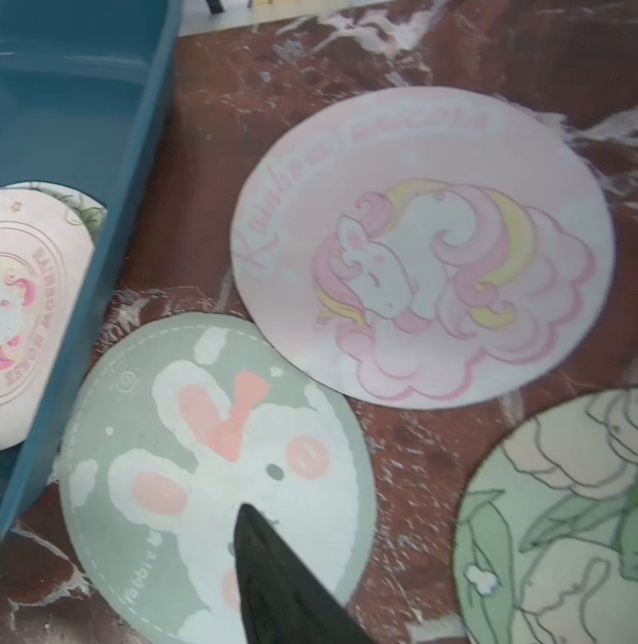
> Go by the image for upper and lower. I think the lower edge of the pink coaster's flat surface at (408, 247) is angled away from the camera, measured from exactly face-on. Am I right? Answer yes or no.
No.
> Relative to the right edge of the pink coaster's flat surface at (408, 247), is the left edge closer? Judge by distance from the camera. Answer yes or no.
Yes.
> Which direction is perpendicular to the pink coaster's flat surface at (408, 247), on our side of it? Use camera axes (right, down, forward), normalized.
(0.22, -0.20, -0.96)
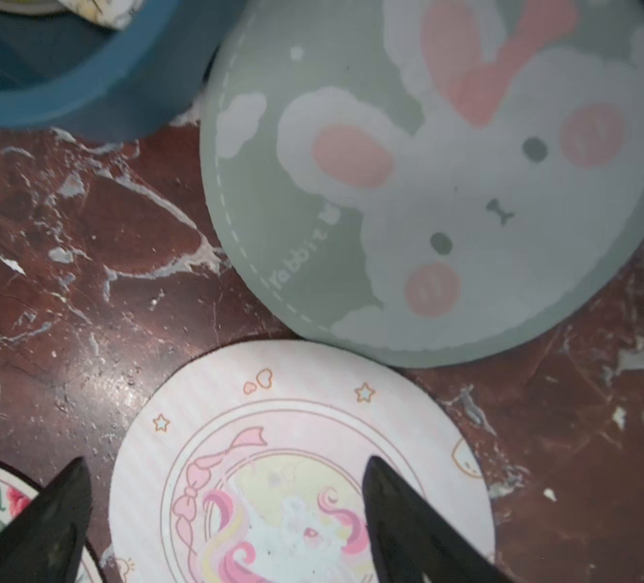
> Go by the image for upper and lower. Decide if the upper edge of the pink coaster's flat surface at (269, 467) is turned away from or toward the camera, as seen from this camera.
Toward the camera.
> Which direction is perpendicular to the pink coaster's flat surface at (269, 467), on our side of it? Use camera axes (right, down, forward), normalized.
(0.14, 0.12, -0.98)
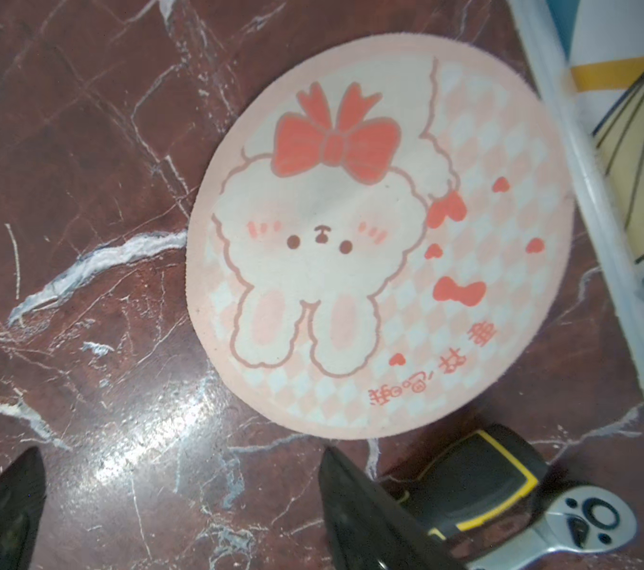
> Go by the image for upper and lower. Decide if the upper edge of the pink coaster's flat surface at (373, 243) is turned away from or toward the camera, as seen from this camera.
Toward the camera.
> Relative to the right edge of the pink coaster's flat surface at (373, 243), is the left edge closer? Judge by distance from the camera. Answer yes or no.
Yes.
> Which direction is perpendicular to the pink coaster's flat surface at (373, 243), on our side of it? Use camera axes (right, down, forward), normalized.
(0.41, 0.25, -0.88)
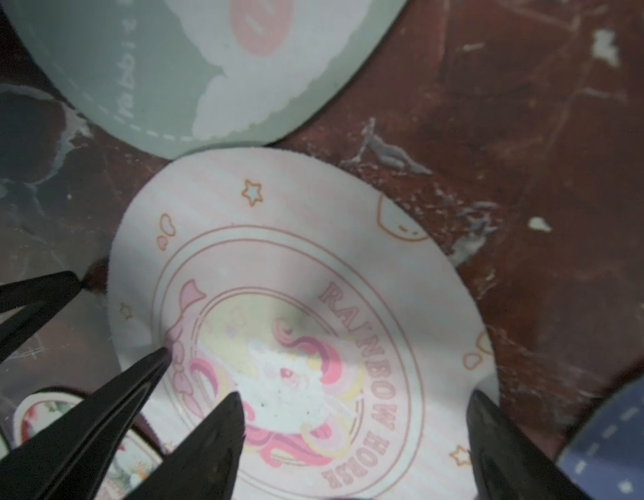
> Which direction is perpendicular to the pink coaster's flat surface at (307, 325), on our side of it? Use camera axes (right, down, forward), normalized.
(-0.38, 0.28, -0.88)
